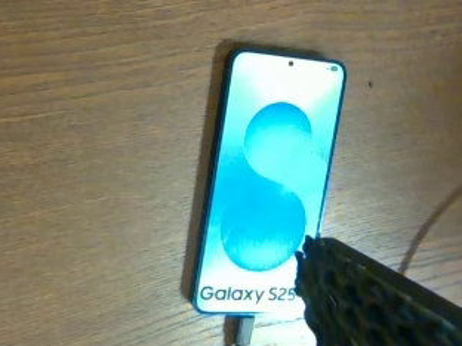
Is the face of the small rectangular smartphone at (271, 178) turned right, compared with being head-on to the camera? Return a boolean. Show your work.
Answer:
Normal (right, down, forward): [0.44, 0.26, -0.86]
Result: True
